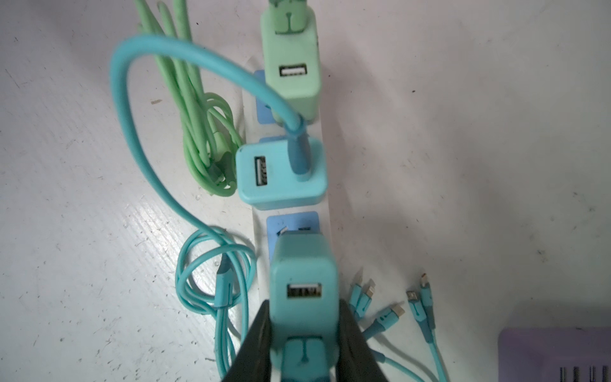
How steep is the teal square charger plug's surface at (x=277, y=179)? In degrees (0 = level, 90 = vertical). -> 4°
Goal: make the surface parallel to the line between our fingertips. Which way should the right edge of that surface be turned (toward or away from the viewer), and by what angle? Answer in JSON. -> {"turn": "away", "degrees": 2}
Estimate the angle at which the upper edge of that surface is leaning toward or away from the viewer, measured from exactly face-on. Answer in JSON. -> {"direction": "away", "degrees": 4}
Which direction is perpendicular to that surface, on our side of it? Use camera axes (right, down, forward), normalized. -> (-0.02, -0.03, -1.00)
